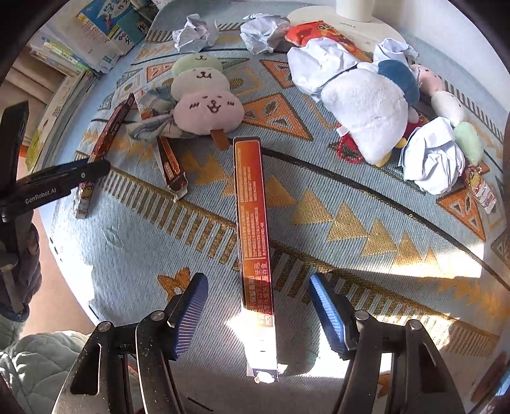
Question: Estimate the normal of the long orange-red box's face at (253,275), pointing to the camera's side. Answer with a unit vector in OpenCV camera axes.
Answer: (-0.16, -0.20, -0.97)

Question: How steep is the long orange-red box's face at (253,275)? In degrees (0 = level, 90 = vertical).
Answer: 3°

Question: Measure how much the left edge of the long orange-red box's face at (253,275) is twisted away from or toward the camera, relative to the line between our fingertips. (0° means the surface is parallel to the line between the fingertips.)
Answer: 9° away

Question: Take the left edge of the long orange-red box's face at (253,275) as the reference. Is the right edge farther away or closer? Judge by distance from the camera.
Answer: Closer

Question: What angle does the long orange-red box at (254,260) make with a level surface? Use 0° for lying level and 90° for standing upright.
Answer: 0°

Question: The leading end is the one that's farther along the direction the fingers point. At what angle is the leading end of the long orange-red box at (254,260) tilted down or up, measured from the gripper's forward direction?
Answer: 68° up

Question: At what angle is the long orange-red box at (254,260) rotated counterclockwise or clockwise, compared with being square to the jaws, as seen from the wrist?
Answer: 5° counterclockwise

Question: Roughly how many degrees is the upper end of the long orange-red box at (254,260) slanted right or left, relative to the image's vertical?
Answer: 5° left

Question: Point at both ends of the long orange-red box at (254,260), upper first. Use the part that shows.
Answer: (245,137) and (264,382)

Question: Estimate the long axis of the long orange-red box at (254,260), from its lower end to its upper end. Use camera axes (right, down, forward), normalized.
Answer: (-0.08, -0.97, 0.21)

